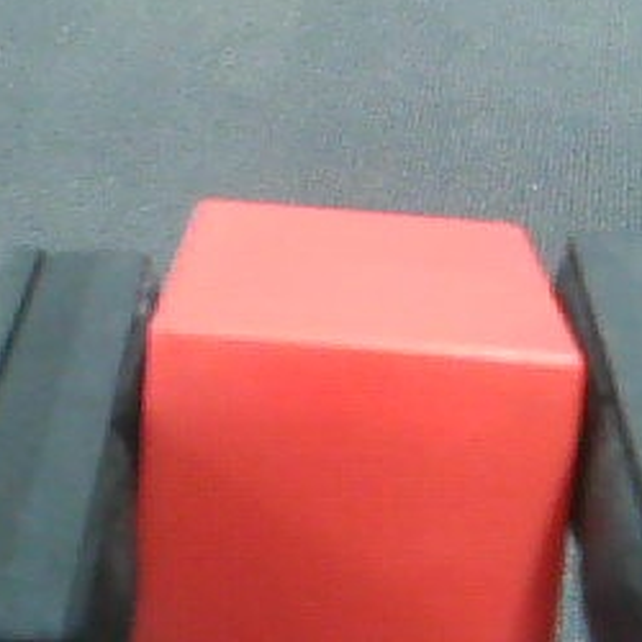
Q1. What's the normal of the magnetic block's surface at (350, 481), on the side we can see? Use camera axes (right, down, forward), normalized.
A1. x=-0.01, y=0.44, z=-0.90

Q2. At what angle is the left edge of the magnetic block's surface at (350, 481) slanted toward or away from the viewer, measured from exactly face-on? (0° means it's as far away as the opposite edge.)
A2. toward the viewer by 1 deg

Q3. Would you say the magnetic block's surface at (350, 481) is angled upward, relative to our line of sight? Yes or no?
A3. no

